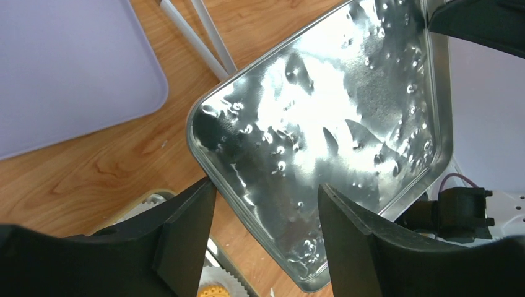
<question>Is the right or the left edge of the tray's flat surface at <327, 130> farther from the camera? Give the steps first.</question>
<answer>Normal (right, down, forward): (0.47, 0.27, -0.84)
Result: right</answer>
